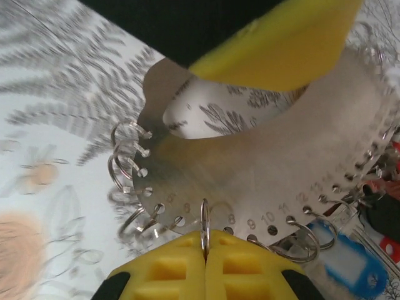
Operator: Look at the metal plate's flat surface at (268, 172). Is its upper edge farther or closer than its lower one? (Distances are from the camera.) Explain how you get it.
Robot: Normal (right, down, forward): x=0.05, y=-0.40, z=-0.91
Result: farther
